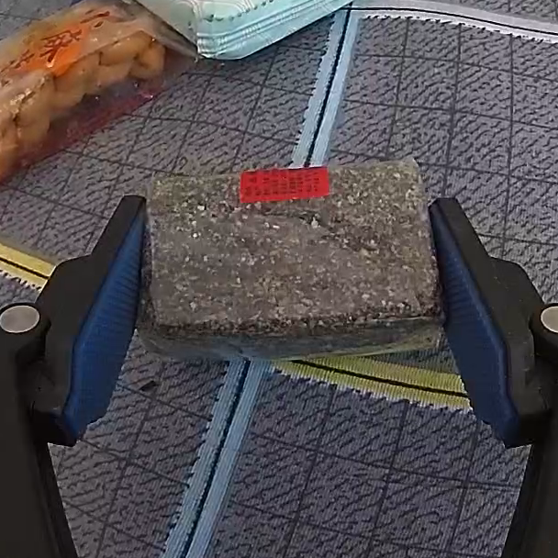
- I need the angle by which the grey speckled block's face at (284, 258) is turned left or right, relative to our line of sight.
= left by 3 deg
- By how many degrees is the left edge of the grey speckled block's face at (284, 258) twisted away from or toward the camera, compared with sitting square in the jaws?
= away from the camera by 3 deg
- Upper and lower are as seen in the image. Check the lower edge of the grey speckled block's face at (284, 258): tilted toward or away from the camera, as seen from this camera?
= toward the camera
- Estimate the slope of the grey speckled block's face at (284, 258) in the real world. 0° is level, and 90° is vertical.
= 6 deg
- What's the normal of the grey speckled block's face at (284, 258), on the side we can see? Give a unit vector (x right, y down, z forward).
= x=-0.06, y=-0.30, z=-0.95
